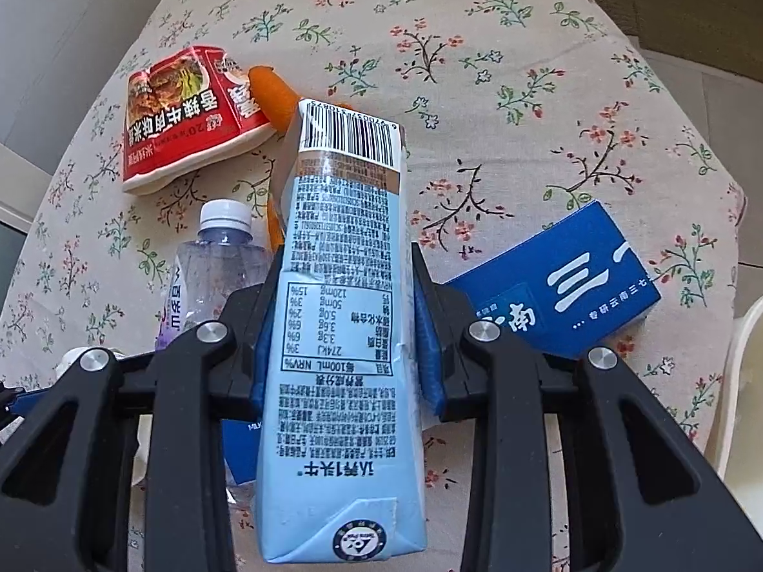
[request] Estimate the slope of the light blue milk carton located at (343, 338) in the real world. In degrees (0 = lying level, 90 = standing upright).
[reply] 15°
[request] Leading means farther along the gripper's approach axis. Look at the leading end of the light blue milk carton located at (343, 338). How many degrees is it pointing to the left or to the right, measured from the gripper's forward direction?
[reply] 4° to the right
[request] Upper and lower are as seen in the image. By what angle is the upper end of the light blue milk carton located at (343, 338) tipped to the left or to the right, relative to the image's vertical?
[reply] 3° to the right
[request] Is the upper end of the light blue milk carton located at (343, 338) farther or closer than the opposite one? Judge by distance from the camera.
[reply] farther
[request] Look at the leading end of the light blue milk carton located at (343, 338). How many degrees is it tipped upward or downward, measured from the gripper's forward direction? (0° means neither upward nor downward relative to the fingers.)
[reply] 34° upward
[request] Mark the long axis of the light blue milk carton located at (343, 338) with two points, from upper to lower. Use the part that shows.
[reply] (356, 101) and (329, 567)
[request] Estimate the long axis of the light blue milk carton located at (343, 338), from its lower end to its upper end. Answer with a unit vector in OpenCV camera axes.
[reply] (0.01, -0.92, 0.39)
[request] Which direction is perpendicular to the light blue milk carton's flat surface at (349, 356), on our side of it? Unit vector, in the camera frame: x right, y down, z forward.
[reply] (0.14, -0.38, -0.91)
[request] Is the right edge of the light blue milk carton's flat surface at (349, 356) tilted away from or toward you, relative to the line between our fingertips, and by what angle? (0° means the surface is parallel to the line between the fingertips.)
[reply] 4° away from me
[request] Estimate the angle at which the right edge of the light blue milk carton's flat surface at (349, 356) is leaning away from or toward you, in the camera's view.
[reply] 4° away from me
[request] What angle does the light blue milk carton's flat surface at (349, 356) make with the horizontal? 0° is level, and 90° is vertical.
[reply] 27°
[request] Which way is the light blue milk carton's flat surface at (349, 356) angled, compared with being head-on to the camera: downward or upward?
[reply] upward
